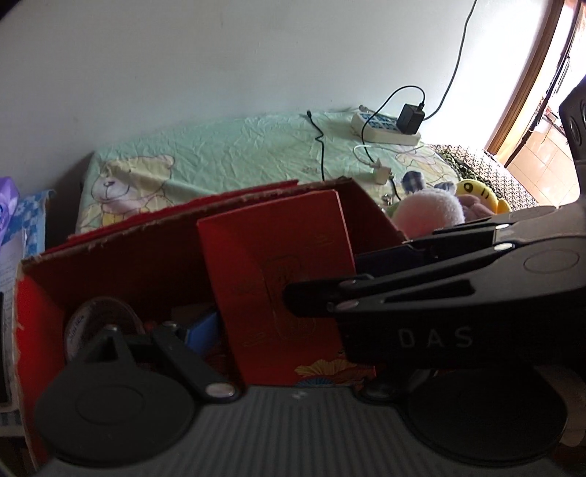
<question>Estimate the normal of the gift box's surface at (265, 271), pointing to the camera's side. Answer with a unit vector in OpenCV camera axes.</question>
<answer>(0.13, -0.02, -0.99)</answer>
